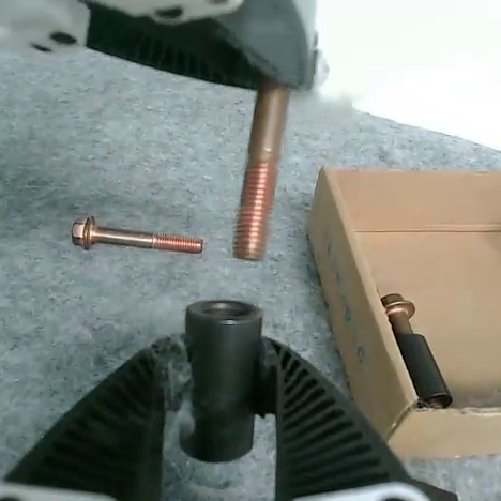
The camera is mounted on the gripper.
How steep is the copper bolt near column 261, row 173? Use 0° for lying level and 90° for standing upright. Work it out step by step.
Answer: Ends: upper column 275, row 81; lower column 247, row 260
Axis, lower to upper (right, down, forward): (0.16, -0.99, 0.05)
Up: (0.11, -0.73, -0.67)
Result: 45 degrees.
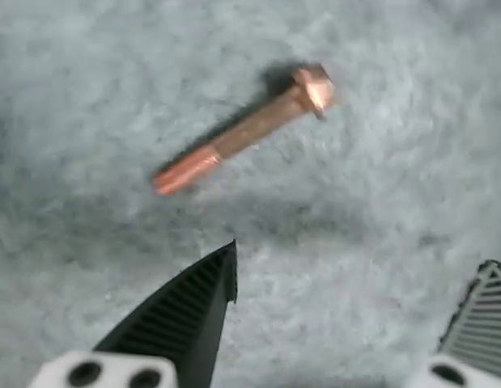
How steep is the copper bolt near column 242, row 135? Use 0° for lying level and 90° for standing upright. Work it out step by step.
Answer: Ends: right column 330, row 80; left column 155, row 189
Axis, left to right (right, down, forward): (0.81, -0.45, -0.37)
Up: (-0.09, 0.36, -0.93)
Result: 7 degrees.
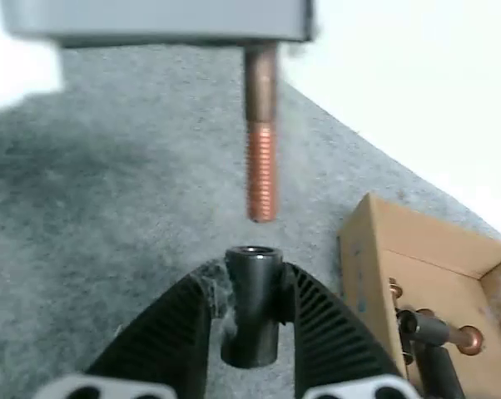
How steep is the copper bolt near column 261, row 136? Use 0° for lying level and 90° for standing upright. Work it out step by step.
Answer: Ends: lower column 262, row 222; upper column 259, row 43
Axis, upper to lower (right, down, forward): (0.02, 0.96, 0.27)
Up: (0.32, -0.70, -0.64)
Result: 57 degrees.
